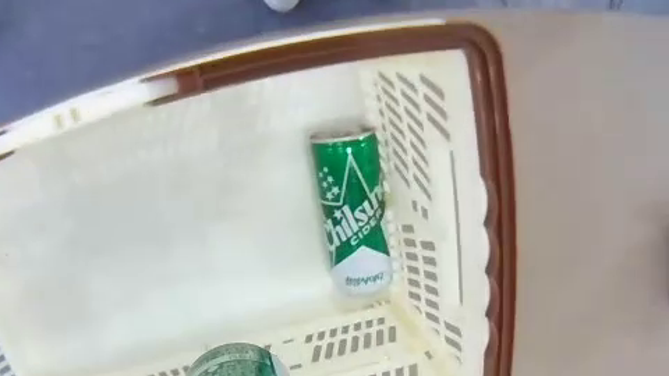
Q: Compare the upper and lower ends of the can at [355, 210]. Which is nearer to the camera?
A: The upper end.
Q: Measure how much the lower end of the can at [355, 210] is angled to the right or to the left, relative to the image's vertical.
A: 6 degrees to the right.
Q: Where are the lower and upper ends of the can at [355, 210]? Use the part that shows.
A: [363, 294] and [344, 126]
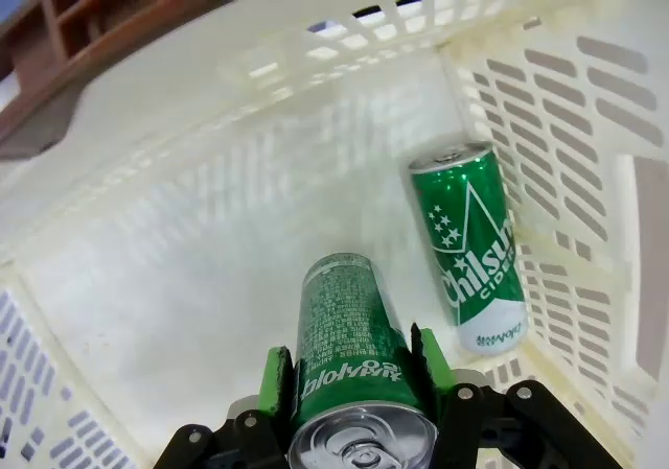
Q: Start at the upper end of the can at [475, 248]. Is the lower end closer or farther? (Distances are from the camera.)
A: Farther.
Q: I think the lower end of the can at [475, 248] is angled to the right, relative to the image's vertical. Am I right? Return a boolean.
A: True
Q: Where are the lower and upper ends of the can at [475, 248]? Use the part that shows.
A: [496, 353] and [448, 145]
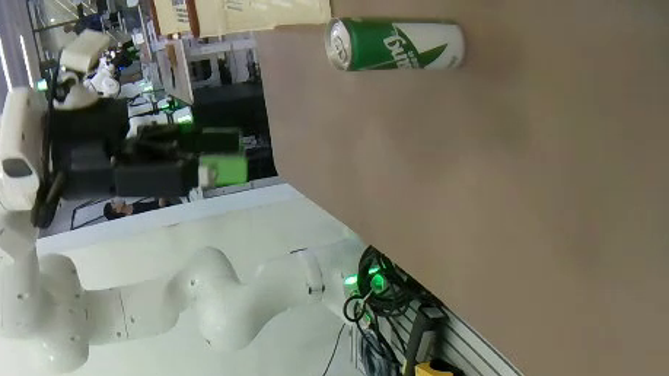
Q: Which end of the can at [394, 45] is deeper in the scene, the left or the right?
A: The right end.
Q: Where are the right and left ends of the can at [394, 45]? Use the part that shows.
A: [464, 49] and [325, 44]
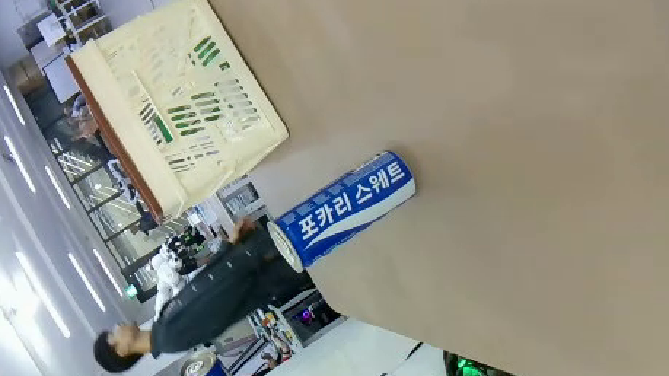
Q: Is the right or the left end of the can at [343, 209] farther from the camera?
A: The right end.
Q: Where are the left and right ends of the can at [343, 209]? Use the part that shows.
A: [280, 251] and [407, 167]
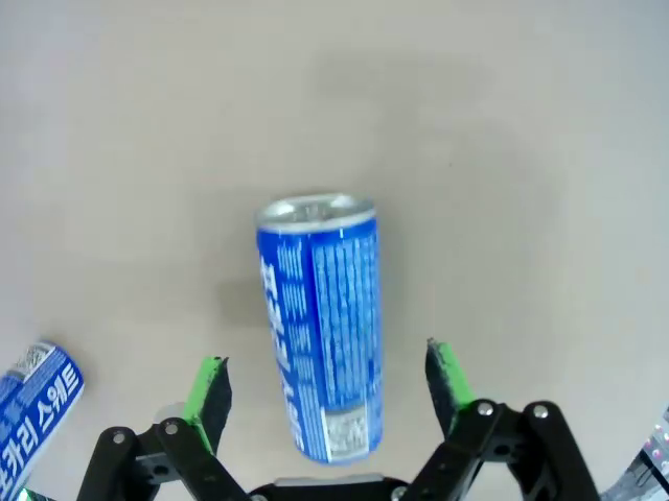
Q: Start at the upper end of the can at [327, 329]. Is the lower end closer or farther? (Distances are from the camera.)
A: Farther.
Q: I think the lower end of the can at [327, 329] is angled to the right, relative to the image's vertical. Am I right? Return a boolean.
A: True
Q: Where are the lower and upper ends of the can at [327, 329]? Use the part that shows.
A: [346, 462] and [308, 195]
